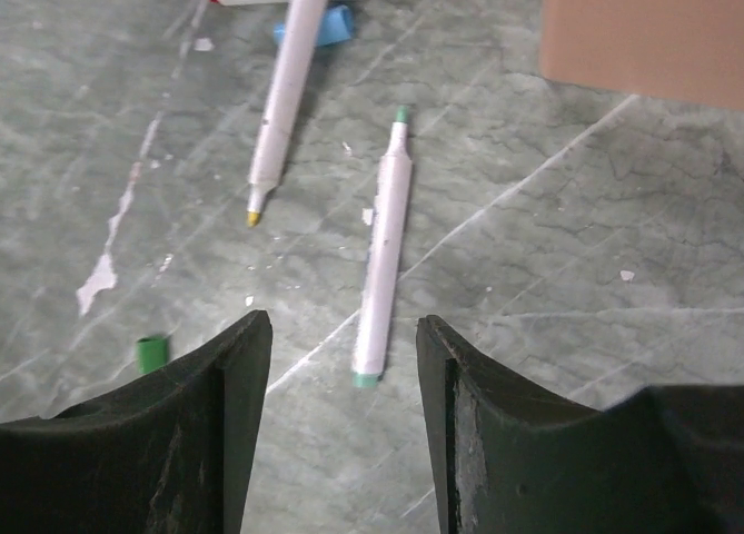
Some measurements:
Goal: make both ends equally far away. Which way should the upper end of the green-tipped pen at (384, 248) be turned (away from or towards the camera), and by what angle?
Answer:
Turn it 7 degrees away from the camera.
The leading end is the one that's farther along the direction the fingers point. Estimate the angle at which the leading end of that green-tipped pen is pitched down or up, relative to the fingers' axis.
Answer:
49 degrees up.
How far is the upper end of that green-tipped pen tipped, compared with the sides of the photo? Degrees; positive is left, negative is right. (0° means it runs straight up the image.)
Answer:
-7
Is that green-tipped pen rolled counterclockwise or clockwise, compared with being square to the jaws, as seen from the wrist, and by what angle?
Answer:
9 degrees clockwise.
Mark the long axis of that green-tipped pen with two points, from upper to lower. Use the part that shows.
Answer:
(402, 106) and (367, 387)
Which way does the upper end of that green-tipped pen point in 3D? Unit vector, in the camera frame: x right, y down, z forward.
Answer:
(0.12, -0.98, -0.16)
